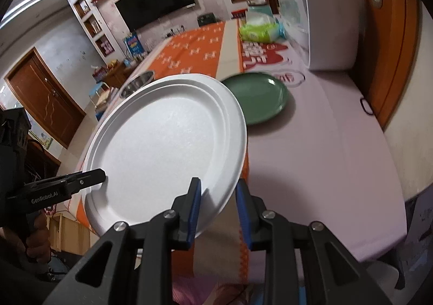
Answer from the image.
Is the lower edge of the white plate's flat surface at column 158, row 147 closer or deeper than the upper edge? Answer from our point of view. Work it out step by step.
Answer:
Normal (right, down, forward): [-0.31, -0.38, -0.87]
Result: Closer
